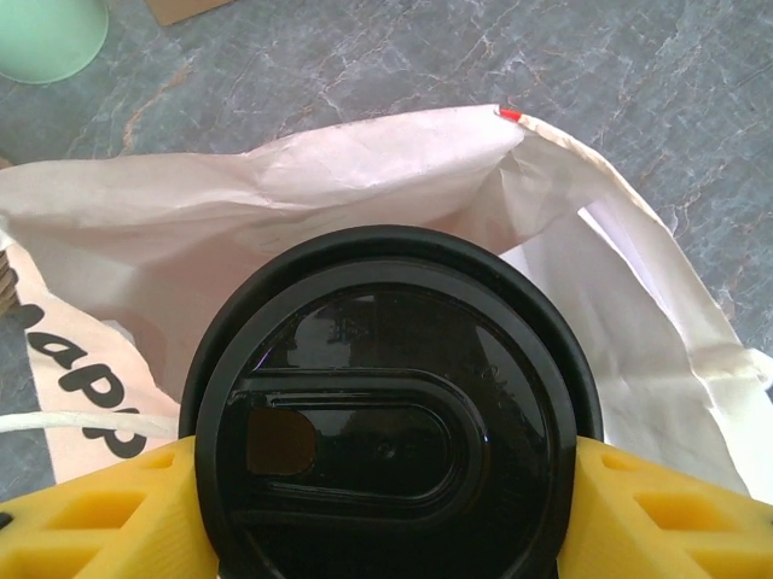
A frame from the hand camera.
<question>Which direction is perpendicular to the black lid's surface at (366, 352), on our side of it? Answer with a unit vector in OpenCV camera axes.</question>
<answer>(-0.01, -0.11, -0.99)</answer>
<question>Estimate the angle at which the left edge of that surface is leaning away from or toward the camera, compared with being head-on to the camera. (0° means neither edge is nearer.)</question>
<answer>3° away from the camera</answer>
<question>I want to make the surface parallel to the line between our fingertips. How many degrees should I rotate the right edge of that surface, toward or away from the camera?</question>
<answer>0°</answer>
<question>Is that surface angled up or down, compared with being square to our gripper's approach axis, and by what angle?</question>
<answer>32° up</answer>
